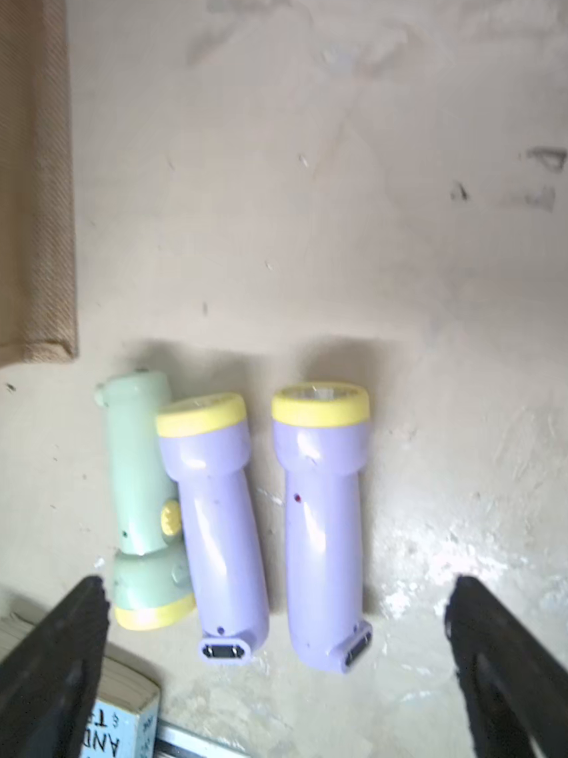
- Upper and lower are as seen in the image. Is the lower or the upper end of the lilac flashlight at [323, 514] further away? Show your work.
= Ends: upper [318, 382]; lower [328, 672]
Axis, lower to upper (right, down, forward): [-0.05, -0.98, -0.20]
Result: lower
